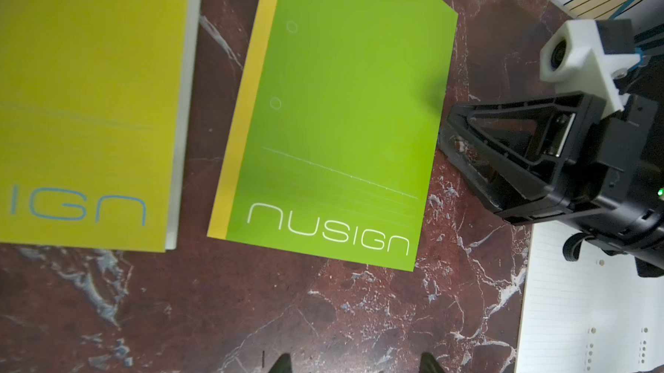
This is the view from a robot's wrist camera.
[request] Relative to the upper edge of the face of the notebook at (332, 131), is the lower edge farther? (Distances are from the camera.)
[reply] No
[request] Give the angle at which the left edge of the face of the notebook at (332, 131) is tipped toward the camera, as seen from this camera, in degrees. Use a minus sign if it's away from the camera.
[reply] 21
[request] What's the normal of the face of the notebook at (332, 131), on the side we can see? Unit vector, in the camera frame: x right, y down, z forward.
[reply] [0.34, -0.10, -0.94]
